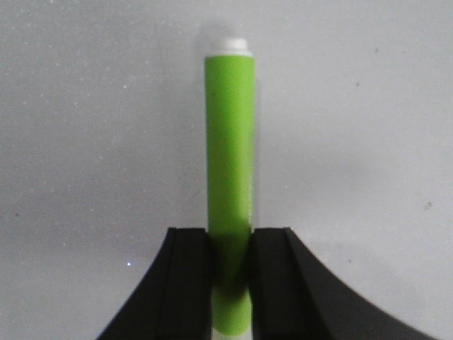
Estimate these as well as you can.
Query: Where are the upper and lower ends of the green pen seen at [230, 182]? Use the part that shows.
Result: [229, 38] and [231, 335]
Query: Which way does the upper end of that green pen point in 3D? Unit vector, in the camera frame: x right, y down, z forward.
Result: [-0.01, -0.95, -0.32]
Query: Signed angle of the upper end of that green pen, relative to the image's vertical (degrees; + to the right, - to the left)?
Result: 0
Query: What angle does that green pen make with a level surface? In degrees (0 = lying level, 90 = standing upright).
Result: 6°.
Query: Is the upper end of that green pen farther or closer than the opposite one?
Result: Closer.
